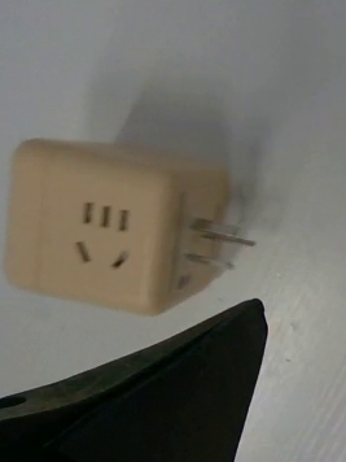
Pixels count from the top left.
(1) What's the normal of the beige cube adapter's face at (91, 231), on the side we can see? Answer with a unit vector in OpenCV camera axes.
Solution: x=-0.45, y=0.19, z=-0.87
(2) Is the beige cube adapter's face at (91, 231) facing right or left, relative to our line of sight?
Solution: Left.
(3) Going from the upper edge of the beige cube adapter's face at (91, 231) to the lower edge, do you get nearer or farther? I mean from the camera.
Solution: Farther.
